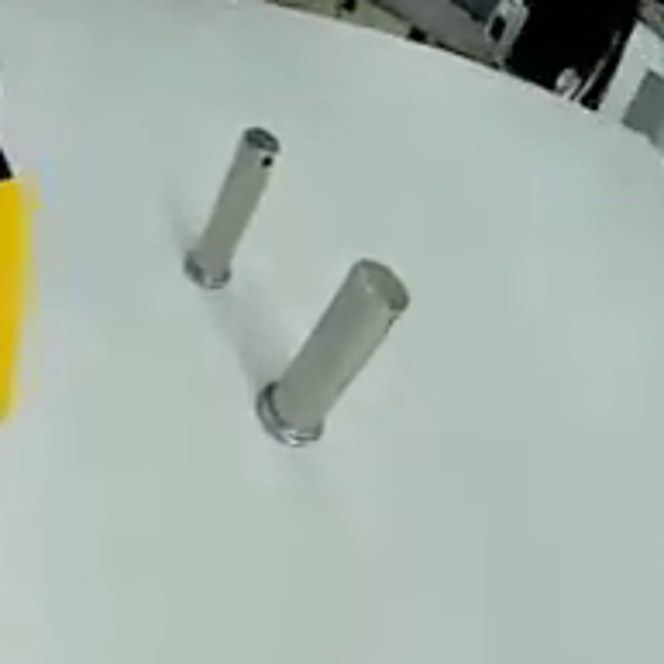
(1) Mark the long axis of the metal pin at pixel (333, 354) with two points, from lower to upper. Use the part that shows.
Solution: (272, 434) and (390, 271)
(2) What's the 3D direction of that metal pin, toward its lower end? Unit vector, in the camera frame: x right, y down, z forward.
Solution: [-0.49, 0.65, 0.58]
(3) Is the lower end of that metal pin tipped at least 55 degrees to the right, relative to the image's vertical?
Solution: no
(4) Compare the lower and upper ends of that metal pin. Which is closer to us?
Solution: upper
